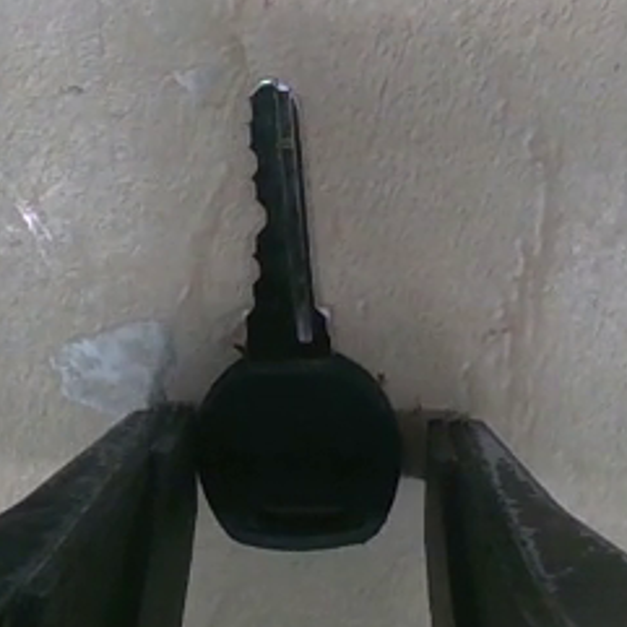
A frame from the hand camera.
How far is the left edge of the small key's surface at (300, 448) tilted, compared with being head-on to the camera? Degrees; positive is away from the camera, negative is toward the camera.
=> 3
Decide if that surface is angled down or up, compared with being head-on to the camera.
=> Down
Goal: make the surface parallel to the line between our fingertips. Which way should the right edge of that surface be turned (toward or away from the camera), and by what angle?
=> 0 degrees
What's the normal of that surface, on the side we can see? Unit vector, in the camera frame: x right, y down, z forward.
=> x=-0.03, y=0.34, z=-0.94
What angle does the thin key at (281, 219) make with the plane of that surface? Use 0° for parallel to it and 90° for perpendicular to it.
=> 3 degrees
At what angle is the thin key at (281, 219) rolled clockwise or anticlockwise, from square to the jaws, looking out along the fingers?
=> 3 degrees anticlockwise
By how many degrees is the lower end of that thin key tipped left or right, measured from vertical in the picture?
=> 4 degrees right
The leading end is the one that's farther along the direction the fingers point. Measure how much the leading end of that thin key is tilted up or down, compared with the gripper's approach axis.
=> 61 degrees up
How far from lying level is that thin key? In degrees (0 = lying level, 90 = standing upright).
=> 4 degrees
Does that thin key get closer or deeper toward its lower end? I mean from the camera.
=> Deeper
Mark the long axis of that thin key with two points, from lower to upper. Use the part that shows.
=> (290, 357) and (272, 81)
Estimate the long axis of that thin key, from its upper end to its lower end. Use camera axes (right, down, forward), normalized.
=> x=0.05, y=0.92, z=0.38
